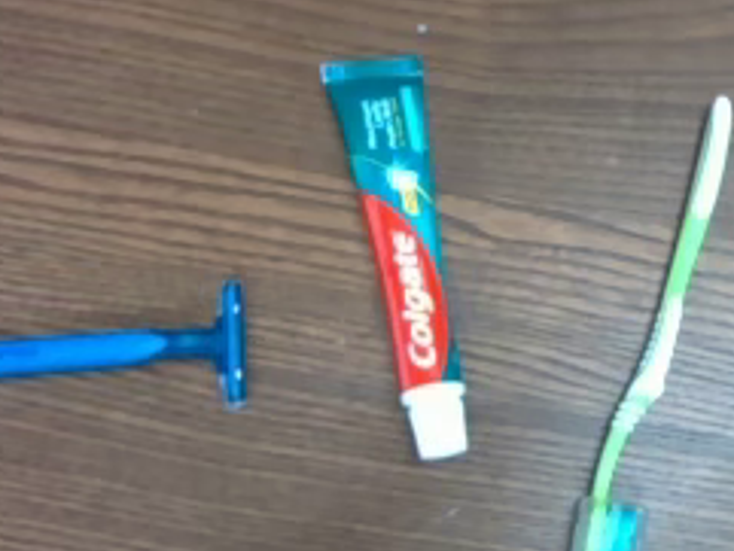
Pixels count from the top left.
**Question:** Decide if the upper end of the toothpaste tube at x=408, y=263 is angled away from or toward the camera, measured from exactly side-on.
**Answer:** Away from the camera

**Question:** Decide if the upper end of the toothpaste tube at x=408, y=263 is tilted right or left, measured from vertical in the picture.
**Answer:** Left

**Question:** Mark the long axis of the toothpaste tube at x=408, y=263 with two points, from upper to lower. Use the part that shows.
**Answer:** x=373, y=59 and x=443, y=458

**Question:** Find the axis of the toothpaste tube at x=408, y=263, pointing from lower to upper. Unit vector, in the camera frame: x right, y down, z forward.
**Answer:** x=-0.14, y=-0.93, z=0.33

